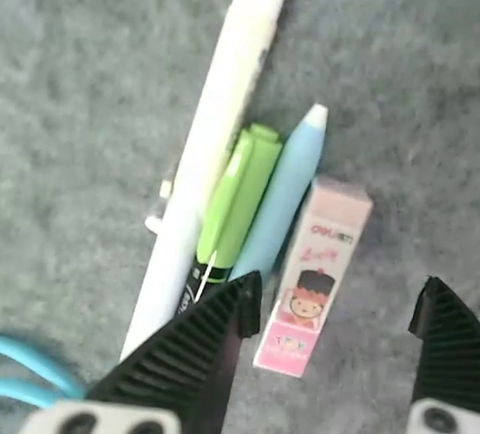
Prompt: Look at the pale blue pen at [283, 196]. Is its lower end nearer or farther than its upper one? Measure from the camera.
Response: farther

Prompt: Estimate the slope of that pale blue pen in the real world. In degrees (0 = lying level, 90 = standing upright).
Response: 1 degree

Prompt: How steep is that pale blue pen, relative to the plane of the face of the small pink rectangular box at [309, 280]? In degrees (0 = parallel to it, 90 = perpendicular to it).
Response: 4 degrees

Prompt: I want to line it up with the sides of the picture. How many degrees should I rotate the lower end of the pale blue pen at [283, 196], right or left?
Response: turn it 22 degrees right

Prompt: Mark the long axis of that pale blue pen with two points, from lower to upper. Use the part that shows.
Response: [246, 286] and [321, 105]

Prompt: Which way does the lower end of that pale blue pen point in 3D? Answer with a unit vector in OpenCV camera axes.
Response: [-0.35, 0.90, 0.26]

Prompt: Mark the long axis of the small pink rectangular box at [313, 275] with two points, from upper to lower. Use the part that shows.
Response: [347, 181] and [277, 375]

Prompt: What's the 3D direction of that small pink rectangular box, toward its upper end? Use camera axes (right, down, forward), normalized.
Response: [0.26, -0.91, -0.32]

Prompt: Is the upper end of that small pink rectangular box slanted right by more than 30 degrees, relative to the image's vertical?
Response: no

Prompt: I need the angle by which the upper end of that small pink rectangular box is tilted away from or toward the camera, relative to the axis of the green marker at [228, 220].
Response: 2 degrees toward the camera

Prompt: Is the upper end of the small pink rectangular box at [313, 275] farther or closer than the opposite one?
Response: closer

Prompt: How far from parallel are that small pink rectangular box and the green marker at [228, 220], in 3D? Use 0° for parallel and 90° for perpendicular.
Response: 7 degrees

